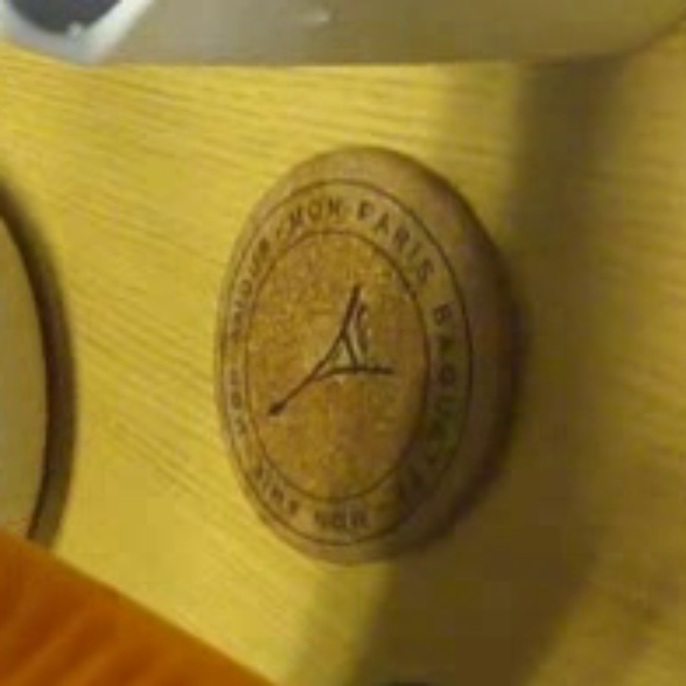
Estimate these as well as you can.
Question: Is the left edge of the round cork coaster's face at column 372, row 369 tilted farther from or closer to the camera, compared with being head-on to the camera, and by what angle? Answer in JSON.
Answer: {"direction": "farther", "degrees": 53}

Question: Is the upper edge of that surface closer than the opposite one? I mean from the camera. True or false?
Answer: True

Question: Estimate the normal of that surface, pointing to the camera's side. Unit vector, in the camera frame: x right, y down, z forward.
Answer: [-0.81, 0.10, -0.58]

